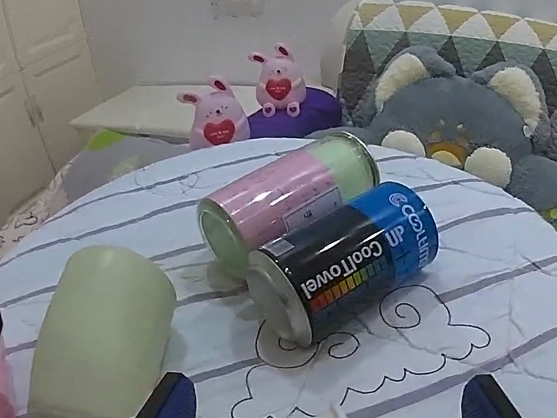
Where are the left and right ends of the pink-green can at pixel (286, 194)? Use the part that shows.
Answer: (204, 240) and (369, 151)
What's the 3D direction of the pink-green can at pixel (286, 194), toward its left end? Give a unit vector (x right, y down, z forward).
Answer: x=-0.78, y=0.43, z=-0.46
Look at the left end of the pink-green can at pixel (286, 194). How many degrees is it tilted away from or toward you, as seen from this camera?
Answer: 31 degrees toward me.
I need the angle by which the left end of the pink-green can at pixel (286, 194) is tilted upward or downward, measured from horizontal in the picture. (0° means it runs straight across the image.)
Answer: 28 degrees downward.
